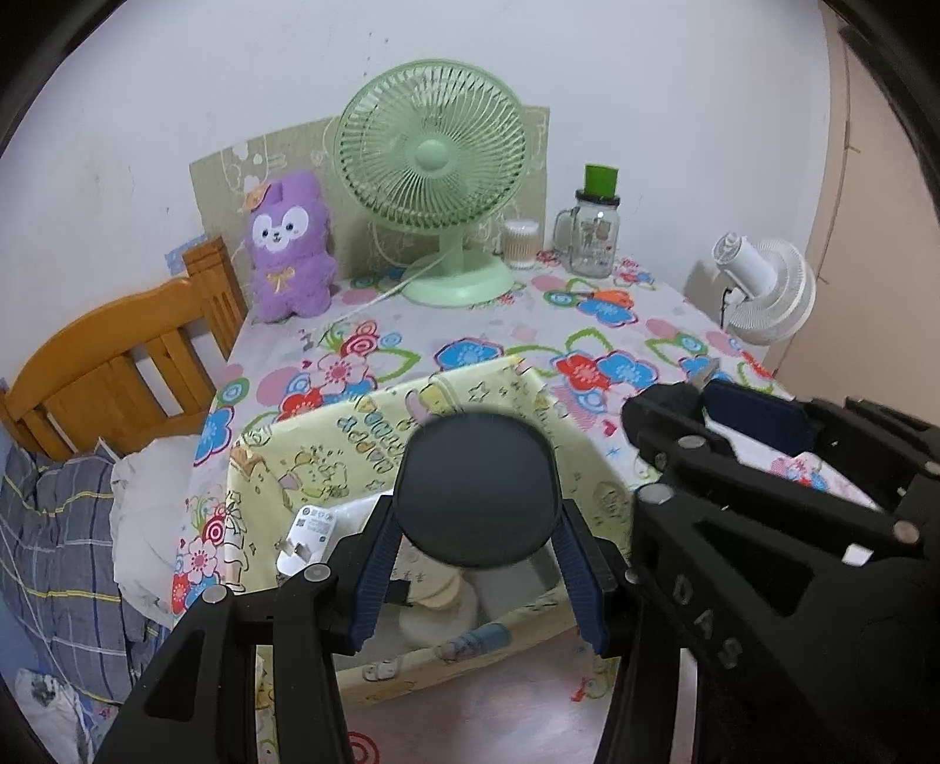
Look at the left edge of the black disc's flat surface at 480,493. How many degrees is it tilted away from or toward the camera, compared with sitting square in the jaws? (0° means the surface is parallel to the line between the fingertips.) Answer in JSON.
{"direction": "away", "degrees": 1}
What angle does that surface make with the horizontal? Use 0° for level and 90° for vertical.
2°.
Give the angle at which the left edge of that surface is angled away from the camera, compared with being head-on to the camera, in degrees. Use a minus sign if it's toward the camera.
-1
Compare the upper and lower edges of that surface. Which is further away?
The upper edge.
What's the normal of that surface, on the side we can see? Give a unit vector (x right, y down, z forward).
(0.00, -0.75, -0.66)
